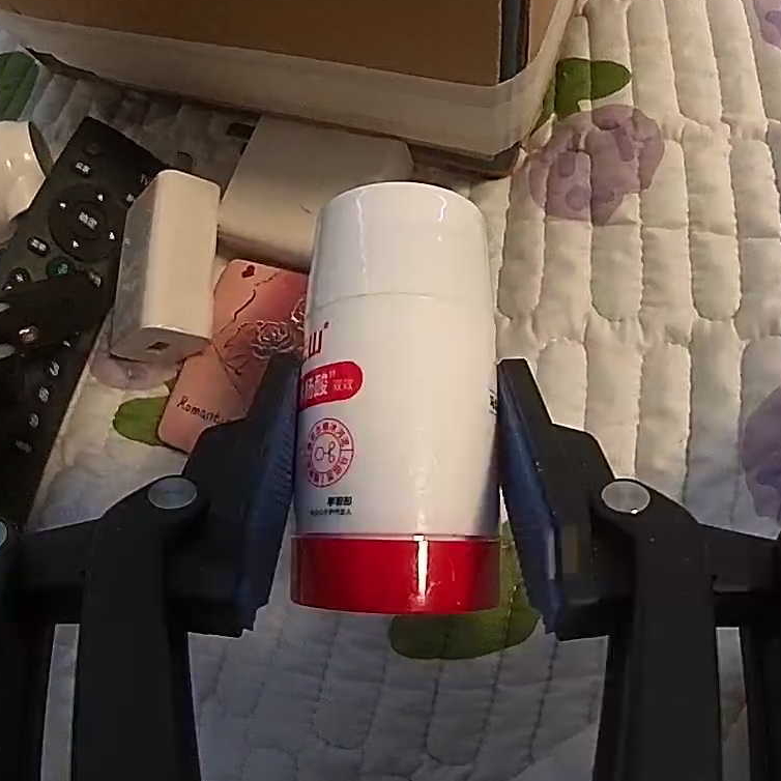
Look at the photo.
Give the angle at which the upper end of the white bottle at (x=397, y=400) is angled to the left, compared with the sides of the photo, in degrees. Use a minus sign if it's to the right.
0

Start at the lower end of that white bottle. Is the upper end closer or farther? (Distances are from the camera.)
Farther.

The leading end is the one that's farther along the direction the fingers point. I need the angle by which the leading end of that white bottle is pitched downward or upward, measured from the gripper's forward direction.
Up by 43 degrees.

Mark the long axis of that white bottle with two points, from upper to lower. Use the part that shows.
(x=397, y=182) and (x=396, y=615)

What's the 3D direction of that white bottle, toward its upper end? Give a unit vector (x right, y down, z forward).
x=0.01, y=-0.96, z=0.28

